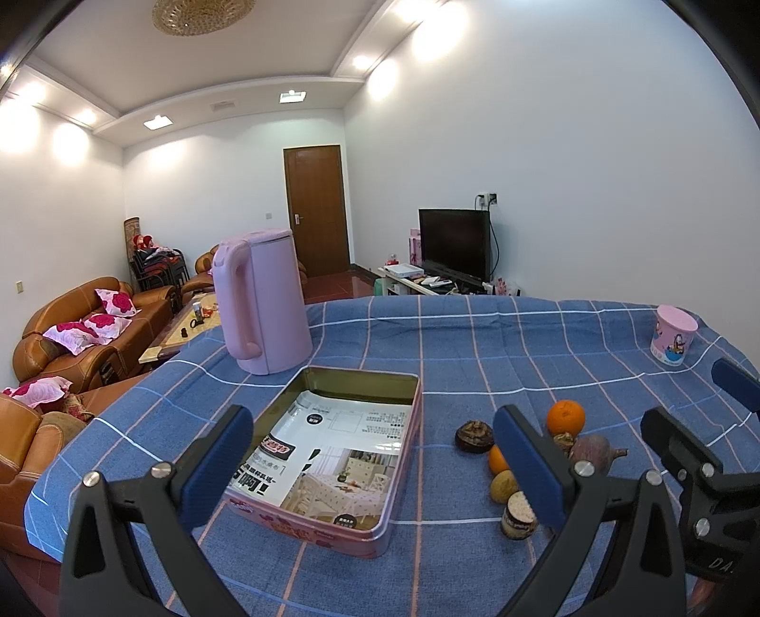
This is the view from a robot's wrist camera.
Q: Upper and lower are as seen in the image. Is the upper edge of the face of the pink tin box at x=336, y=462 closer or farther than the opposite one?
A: Farther.
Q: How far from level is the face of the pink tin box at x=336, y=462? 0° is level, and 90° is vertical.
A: 0°.
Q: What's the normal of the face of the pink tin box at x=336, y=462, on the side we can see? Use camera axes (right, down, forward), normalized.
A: x=-0.05, y=-0.94, z=-0.34
